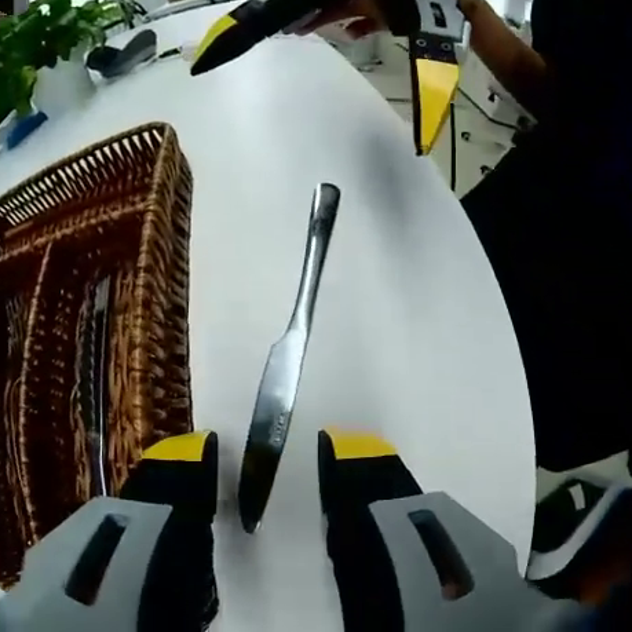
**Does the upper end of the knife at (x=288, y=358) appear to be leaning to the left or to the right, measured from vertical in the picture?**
right

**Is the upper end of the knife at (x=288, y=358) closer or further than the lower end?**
further

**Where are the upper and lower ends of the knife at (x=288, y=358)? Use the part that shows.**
(x=329, y=183) and (x=236, y=529)

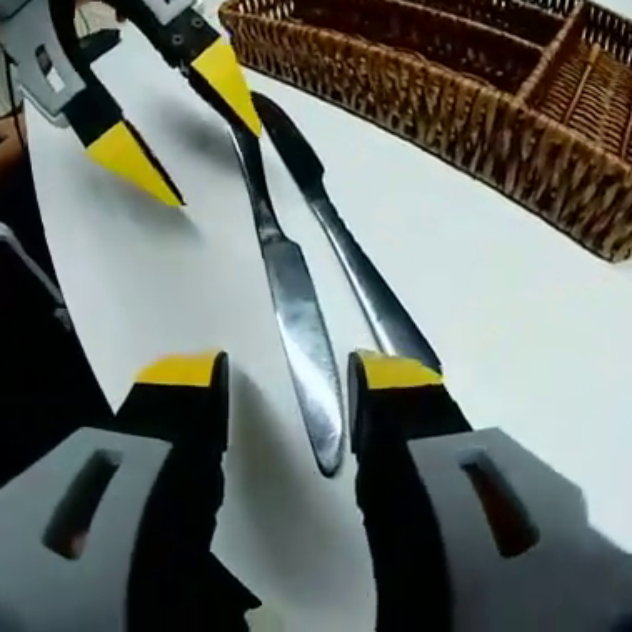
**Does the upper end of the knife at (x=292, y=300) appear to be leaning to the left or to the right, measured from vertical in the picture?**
left

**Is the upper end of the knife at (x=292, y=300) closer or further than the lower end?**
further

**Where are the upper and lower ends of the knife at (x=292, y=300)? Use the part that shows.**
(x=240, y=125) and (x=346, y=472)

